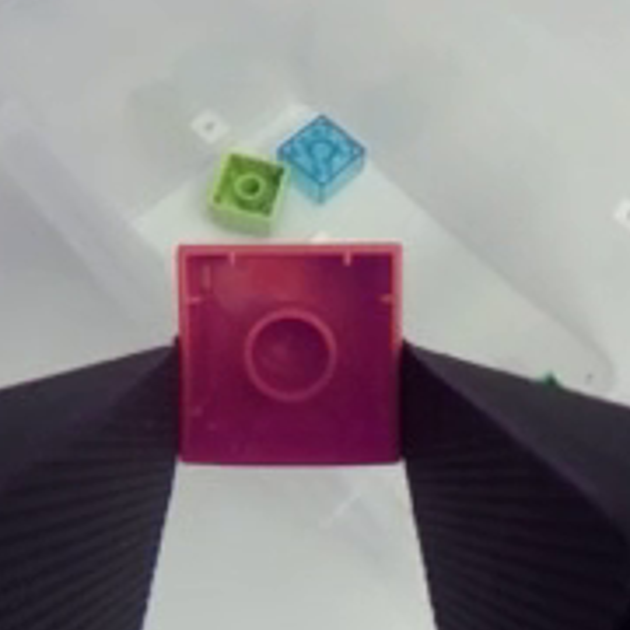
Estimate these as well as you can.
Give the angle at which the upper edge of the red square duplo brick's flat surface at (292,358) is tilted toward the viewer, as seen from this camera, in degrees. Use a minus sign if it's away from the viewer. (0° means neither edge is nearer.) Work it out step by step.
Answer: Normal (right, down, forward): x=0.01, y=0.04, z=-1.00
Result: 5
